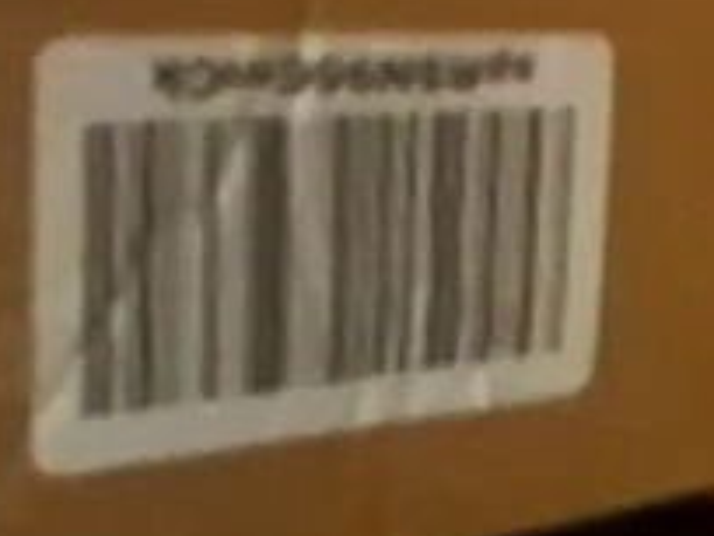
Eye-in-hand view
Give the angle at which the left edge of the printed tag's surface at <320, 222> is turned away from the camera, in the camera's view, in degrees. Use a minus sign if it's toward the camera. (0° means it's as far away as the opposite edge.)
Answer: -42
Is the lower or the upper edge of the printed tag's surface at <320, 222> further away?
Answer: Lower
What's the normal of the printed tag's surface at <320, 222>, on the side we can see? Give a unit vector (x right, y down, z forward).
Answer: [0.65, 0.23, -0.72]
